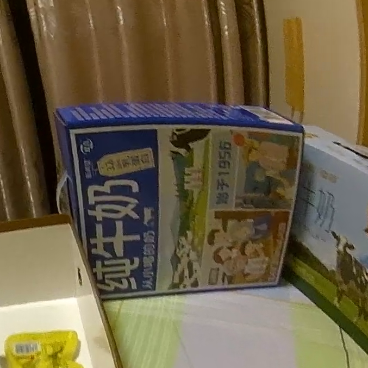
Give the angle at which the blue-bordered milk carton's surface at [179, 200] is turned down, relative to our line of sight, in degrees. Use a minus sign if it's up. 25
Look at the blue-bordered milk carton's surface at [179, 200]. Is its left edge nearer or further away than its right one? Nearer
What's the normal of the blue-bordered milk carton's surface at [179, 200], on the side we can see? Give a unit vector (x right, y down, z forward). [0.34, 0.36, -0.87]
